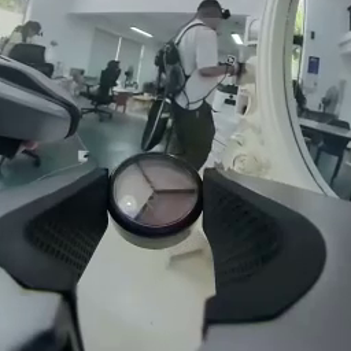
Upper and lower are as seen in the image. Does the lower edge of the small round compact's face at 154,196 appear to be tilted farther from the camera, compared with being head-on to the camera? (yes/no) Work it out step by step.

Normal (right, down, forward): x=0.11, y=-0.40, z=-0.91
Result: no

